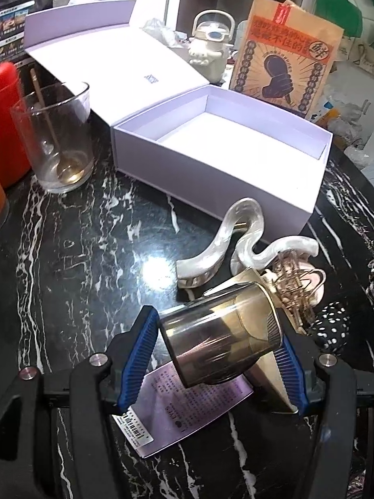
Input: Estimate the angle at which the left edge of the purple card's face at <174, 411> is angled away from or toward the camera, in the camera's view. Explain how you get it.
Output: Normal (right, down, forward): [0.08, -0.56, -0.83]
Result: Toward the camera by 2 degrees
